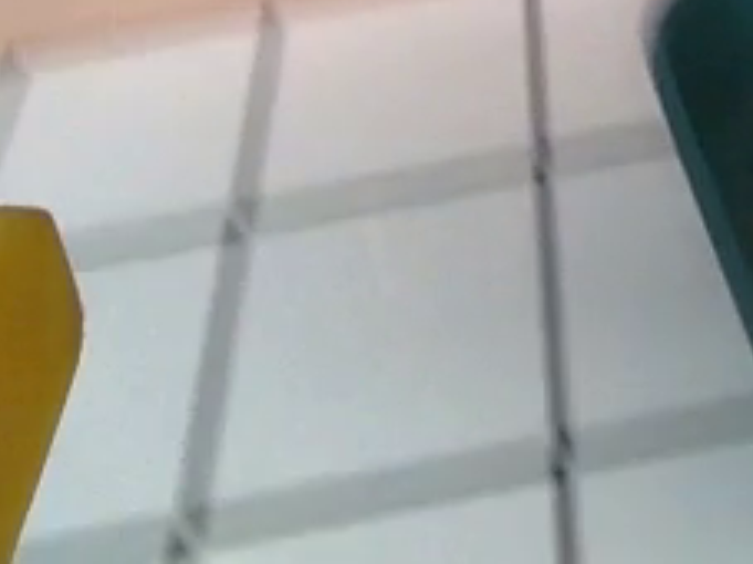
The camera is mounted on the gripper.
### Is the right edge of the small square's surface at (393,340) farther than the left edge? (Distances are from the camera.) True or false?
False.

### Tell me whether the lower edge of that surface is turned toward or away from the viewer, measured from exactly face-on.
Toward.

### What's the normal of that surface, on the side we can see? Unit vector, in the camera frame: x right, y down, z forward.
x=-0.28, y=-0.57, z=-0.77

